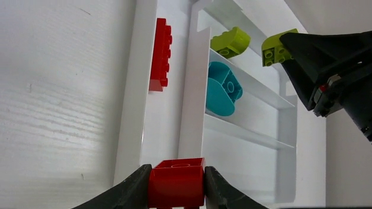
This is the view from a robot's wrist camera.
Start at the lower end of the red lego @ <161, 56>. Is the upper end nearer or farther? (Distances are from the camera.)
Farther.

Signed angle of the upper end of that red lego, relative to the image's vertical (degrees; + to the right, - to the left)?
6

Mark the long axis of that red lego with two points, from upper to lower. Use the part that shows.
<165, 18> and <157, 91>

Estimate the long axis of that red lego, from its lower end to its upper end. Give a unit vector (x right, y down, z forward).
(0.09, -0.96, 0.25)

